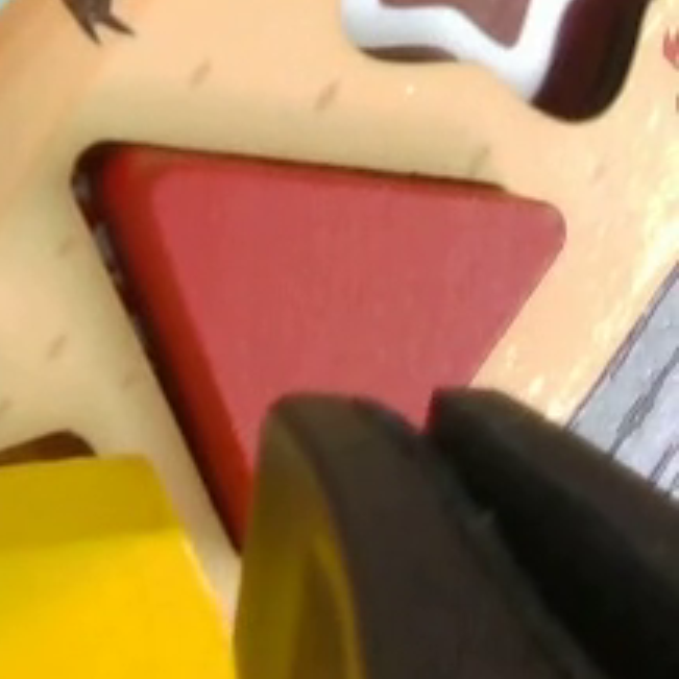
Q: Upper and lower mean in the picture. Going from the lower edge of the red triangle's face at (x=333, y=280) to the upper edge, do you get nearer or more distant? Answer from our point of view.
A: nearer
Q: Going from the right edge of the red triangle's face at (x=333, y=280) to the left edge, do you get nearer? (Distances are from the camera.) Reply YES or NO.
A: YES
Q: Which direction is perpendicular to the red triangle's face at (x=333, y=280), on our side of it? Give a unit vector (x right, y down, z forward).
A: x=0.45, y=0.22, z=-0.87
